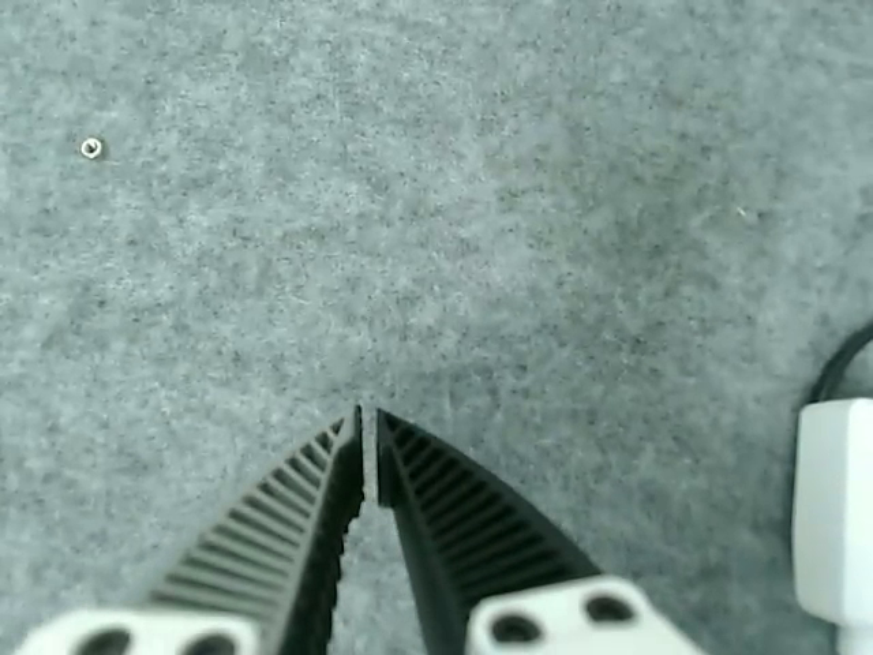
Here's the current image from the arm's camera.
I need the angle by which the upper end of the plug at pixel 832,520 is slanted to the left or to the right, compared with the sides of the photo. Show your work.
Ends: upper 832,397; lower 830,651
Result: Right by 1°
